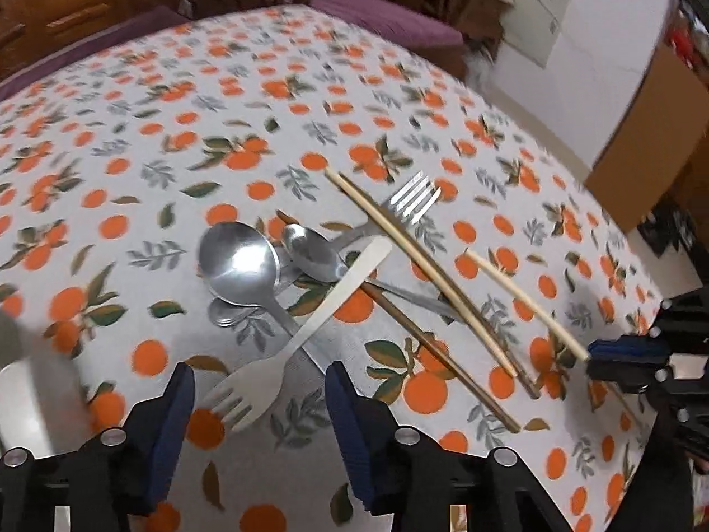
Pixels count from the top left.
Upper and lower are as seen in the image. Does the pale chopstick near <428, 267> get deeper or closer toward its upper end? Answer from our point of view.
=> Deeper
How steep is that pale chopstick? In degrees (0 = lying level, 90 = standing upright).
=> 1°
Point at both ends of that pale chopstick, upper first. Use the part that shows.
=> <327, 167> and <516, 377>
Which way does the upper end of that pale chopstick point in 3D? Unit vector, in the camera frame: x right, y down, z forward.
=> (-0.64, -0.72, 0.28)
